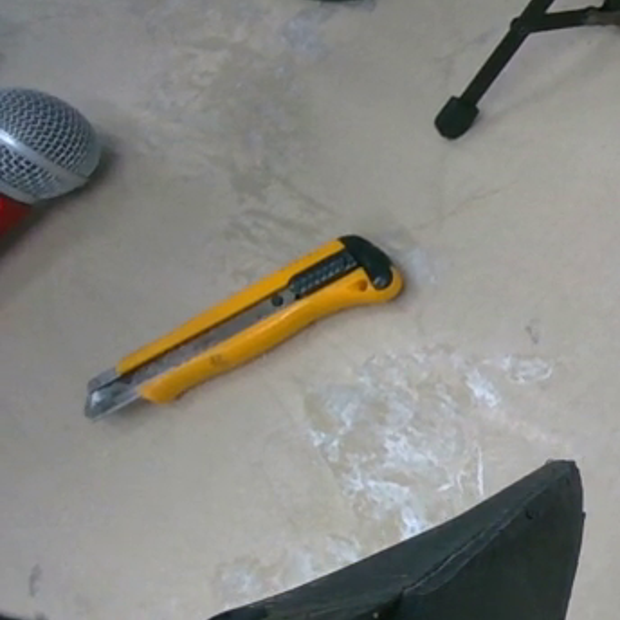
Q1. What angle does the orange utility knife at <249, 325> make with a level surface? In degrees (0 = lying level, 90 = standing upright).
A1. 2°

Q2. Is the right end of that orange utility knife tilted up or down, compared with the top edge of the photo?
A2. Up

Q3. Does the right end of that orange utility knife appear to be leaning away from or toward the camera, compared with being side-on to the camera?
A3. Toward the camera

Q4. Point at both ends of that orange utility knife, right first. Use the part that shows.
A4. <386, 252> and <85, 413>

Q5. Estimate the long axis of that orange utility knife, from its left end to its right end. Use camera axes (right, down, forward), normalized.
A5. x=0.80, y=-0.50, z=-0.32

